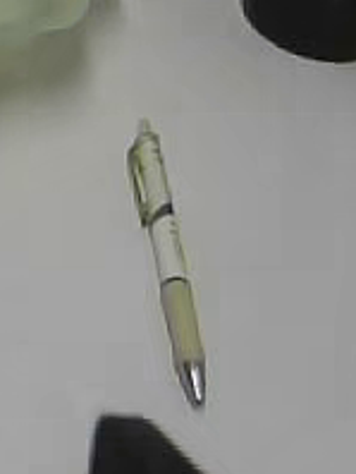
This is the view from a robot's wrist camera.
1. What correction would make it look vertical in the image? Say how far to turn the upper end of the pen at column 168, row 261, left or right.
Turn it right by 13 degrees
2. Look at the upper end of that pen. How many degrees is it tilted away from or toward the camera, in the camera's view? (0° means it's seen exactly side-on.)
Away from the camera by 37 degrees
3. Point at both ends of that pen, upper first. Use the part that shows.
column 136, row 122 and column 201, row 405
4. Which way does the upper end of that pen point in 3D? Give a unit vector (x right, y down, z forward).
x=-0.17, y=-0.77, z=0.61
